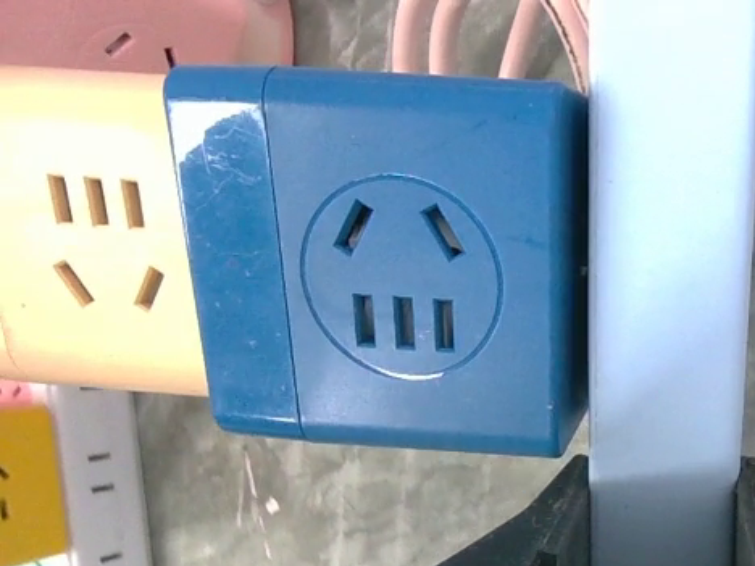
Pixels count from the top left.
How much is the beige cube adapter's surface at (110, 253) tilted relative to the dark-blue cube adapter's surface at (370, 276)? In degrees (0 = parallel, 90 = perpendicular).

2 degrees

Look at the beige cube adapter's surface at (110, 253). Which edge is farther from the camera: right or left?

left

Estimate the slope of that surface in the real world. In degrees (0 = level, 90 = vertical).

21 degrees

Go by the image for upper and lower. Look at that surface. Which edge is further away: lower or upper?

lower

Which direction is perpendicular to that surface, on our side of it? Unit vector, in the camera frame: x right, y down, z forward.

[-0.47, 0.16, -0.87]

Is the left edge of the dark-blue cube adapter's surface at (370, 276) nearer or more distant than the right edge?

more distant

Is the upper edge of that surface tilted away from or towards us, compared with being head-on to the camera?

towards

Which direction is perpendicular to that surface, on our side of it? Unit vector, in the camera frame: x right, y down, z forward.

[-0.45, 0.16, -0.88]

